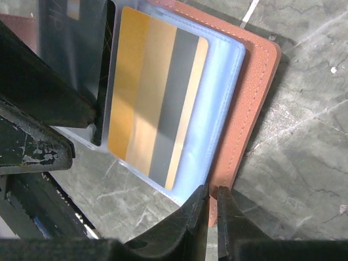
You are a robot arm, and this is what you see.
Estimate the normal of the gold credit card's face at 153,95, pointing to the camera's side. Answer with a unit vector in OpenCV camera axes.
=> [-0.62, 0.21, -0.76]
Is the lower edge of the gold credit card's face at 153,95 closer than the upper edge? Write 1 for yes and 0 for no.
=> 0
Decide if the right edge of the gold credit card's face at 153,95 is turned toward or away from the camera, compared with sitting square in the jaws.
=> toward
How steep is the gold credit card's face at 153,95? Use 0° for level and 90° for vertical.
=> 2 degrees
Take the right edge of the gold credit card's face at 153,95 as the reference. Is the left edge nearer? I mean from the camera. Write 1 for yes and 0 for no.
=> 0
